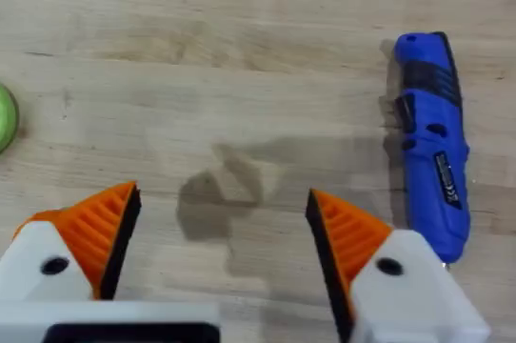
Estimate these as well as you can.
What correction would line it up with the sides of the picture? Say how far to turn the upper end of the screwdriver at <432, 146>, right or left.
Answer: turn it right by 4 degrees
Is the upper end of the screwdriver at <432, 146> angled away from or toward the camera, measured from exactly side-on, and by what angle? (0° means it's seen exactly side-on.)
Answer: away from the camera by 4 degrees
